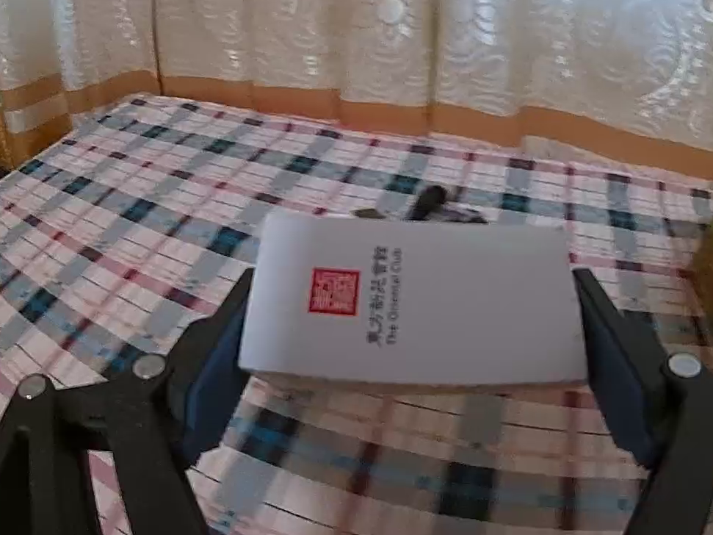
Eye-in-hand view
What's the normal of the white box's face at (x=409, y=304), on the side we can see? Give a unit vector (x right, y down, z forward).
(-0.08, -0.40, -0.91)
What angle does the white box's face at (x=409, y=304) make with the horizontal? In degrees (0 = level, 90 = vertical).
24°
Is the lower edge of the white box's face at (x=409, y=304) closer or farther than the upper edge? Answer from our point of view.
closer
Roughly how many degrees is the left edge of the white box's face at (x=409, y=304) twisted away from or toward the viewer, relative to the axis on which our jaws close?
toward the viewer by 1°
